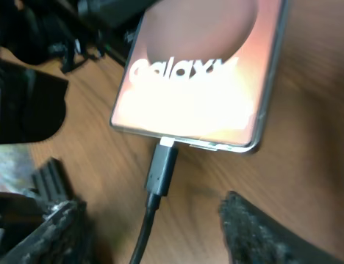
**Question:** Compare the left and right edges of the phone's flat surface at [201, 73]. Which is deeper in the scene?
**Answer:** the left edge

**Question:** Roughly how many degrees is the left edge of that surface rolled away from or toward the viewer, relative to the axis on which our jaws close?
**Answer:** away from the viewer by 35°

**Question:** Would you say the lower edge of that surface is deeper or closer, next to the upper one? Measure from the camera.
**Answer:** closer

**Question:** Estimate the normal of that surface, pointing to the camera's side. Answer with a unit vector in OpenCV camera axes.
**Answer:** [-0.49, -0.28, -0.82]

